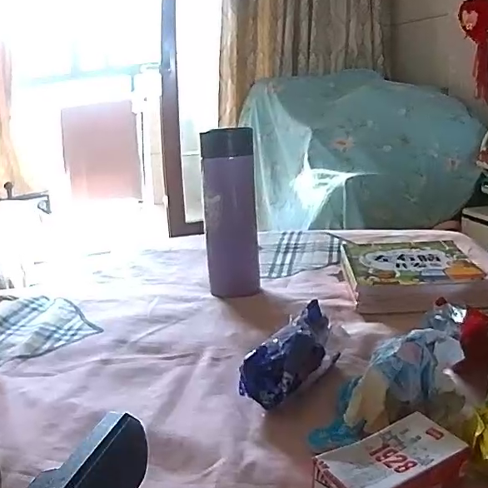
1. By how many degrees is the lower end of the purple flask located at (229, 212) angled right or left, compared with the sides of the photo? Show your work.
Ends: lower (236, 298); upper (224, 127)
Result: Right by 4 deg.
